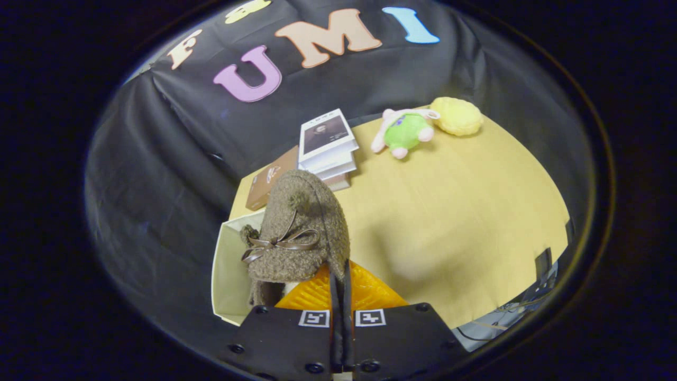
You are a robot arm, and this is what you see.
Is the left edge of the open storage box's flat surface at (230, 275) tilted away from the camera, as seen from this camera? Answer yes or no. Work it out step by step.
Normal (right, down, forward): x=0.89, y=-0.29, z=-0.35
Result: no
